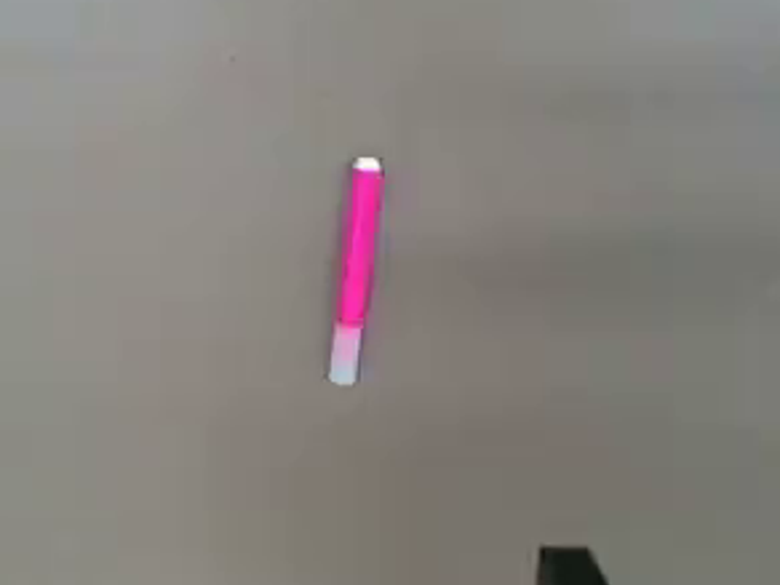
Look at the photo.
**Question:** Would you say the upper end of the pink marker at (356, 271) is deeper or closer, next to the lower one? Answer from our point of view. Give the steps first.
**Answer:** Ends: upper (370, 158); lower (341, 385)
Axis, lower to upper (right, down, forward): (0.13, -0.97, -0.22)
Result: Closer.

